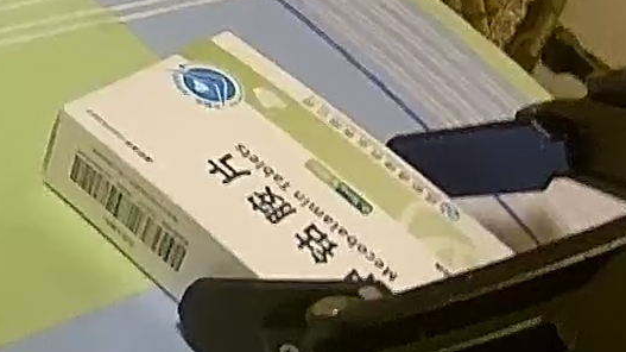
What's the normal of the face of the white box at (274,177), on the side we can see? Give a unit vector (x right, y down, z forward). (0.37, -0.72, -0.59)
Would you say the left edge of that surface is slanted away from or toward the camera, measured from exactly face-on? toward
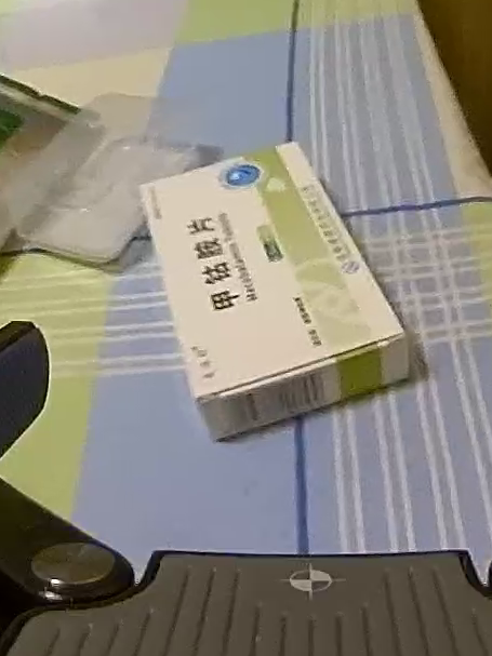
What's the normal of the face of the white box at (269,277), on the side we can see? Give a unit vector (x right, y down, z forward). (-0.17, -0.65, -0.74)
